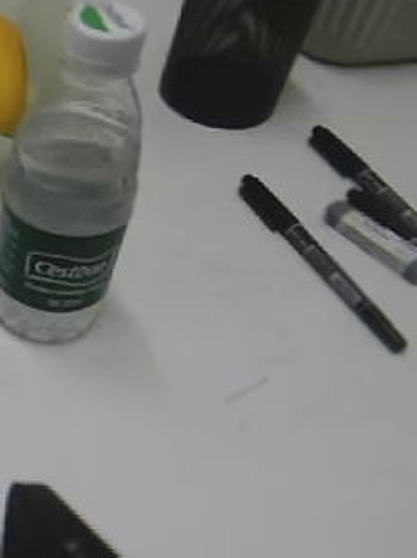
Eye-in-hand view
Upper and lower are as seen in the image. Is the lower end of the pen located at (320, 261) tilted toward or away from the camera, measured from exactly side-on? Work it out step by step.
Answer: Ends: lower (403, 350); upper (242, 178)
Axis, upper to lower (right, down, forward): x=0.51, y=0.69, z=-0.52
Result: toward
